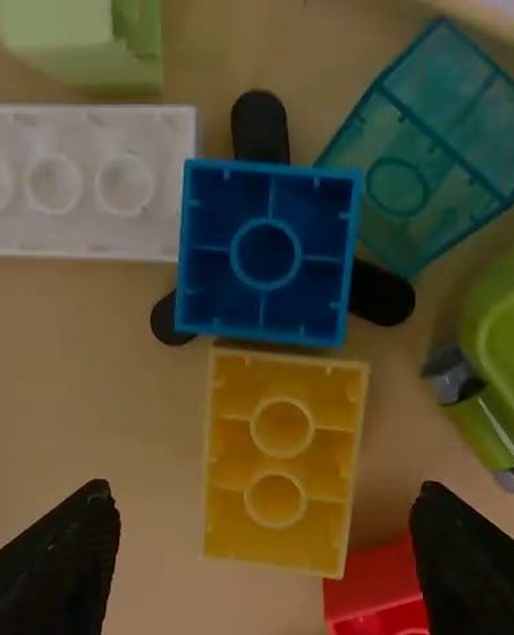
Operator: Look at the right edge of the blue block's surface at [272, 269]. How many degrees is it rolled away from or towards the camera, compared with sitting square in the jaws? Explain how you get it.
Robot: Normal (right, down, forward): (-0.21, 0.12, -0.97)
Line between the fingertips: (1.00, -0.01, -0.01)
Result: towards by 12 deg
